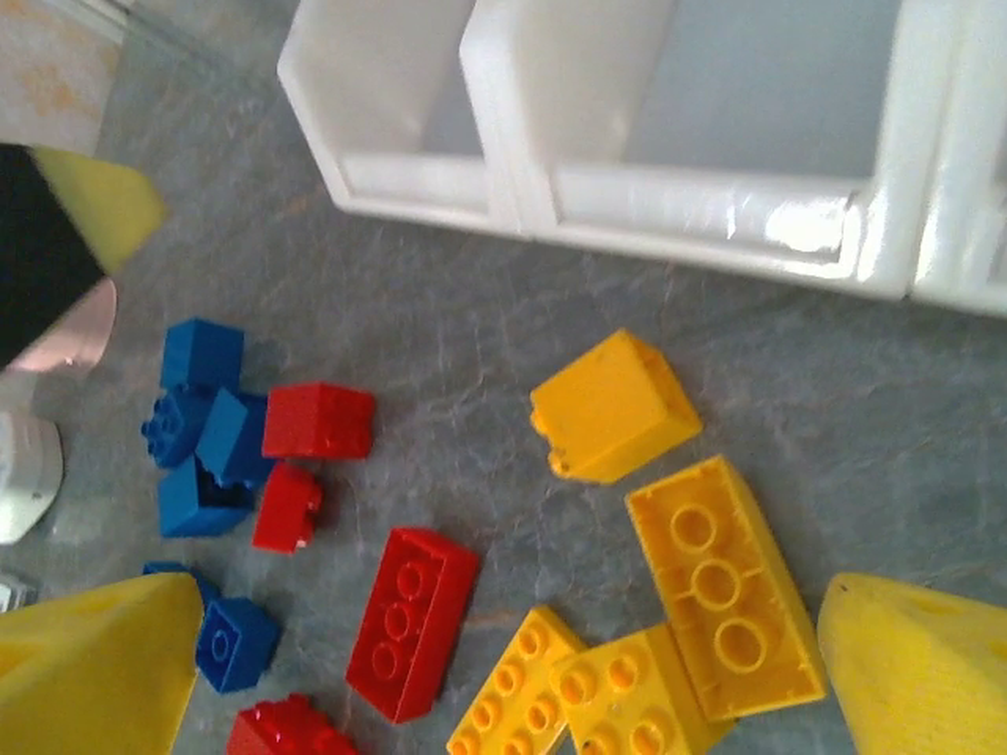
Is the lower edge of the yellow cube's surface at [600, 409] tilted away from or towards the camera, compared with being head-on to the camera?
Towards
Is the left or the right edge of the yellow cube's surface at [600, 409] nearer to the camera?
Right
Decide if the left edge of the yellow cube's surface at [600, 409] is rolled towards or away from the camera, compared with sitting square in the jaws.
Away
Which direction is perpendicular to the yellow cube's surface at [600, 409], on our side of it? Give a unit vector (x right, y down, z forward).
(-0.58, -0.20, -0.79)
